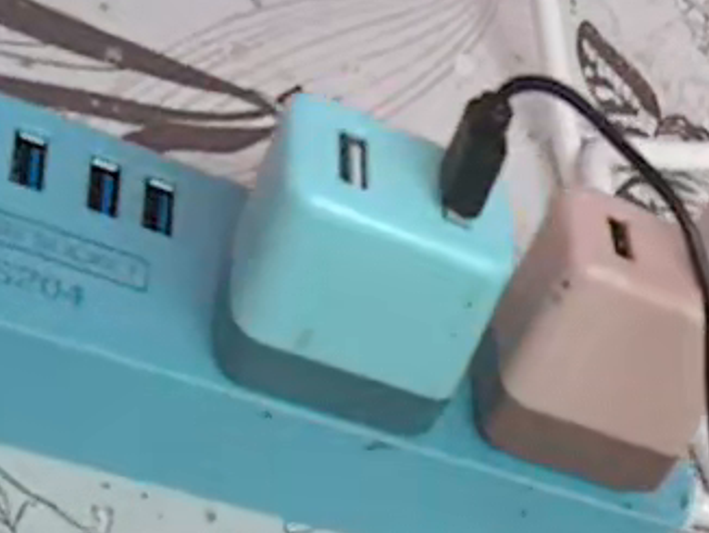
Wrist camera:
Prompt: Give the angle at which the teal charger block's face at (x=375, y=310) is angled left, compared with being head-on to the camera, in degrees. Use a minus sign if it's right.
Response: 0

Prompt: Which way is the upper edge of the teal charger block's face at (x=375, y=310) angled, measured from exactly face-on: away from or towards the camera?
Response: towards the camera

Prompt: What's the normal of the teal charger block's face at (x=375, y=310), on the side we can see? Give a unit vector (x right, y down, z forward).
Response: x=-0.01, y=0.66, z=-0.75

